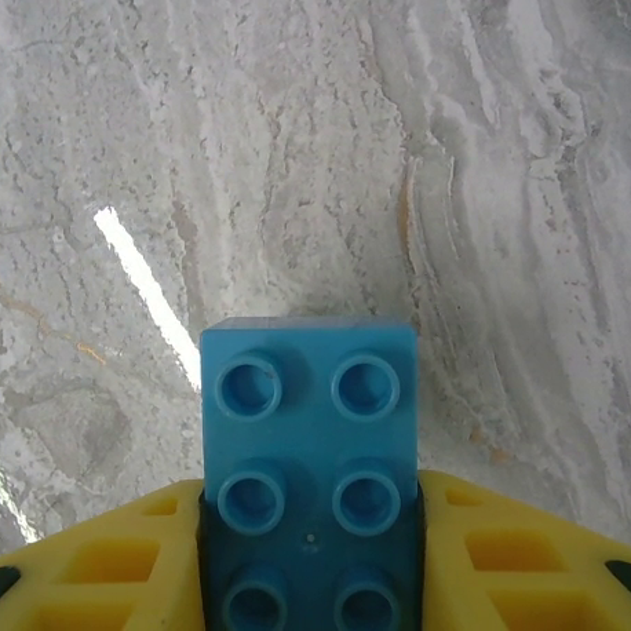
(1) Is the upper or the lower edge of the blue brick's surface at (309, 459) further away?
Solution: The lower edge.
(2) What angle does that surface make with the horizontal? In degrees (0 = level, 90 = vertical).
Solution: 8°.
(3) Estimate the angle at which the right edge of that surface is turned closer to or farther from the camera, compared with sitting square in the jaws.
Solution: 2° closer to the camera.
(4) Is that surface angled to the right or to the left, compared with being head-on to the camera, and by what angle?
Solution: 2° to the left.
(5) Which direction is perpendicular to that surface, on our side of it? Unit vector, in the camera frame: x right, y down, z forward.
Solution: [-0.02, 0.07, -1.00]
